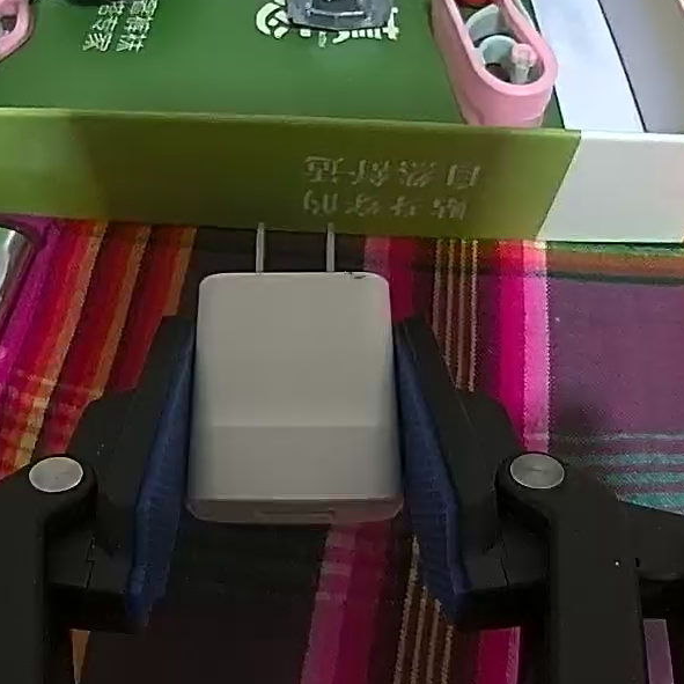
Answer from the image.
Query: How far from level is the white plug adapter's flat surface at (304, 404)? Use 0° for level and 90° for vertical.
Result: 5°
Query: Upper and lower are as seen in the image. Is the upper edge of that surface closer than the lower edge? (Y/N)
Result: N
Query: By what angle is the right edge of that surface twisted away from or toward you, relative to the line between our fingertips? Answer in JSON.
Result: {"direction": "none", "degrees": 0}
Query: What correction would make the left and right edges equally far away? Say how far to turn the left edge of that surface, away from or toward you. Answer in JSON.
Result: {"turn": "away", "degrees": 1}
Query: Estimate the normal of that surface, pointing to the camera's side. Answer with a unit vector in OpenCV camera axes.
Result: [0.07, -0.35, -0.93]
